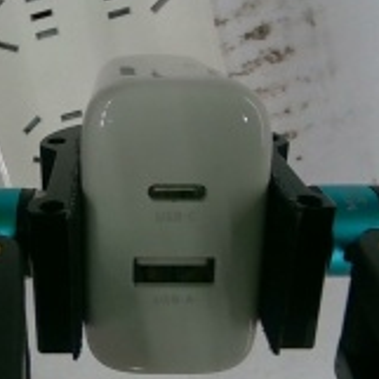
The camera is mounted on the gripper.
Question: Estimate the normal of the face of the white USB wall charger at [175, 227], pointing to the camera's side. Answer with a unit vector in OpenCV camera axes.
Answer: x=0.14, y=0.33, z=-0.93

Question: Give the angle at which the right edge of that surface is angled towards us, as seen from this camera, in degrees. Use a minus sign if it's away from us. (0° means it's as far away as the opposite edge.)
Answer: -7

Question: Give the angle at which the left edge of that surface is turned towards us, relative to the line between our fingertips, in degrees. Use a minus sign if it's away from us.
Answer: -1

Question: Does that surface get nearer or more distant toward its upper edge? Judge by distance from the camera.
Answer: nearer

